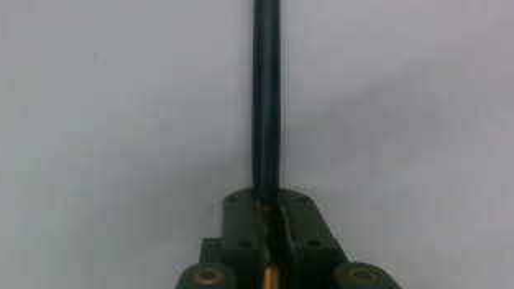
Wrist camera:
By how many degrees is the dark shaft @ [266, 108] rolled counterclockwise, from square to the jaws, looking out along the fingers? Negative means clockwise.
0
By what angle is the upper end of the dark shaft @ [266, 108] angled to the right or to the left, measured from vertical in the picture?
to the right by 1°
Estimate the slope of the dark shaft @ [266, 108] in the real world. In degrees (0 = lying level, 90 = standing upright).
1°
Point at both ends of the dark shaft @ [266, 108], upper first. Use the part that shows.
[268, 0] and [264, 204]
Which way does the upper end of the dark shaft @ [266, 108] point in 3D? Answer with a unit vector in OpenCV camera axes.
(0.01, -1.00, -0.03)
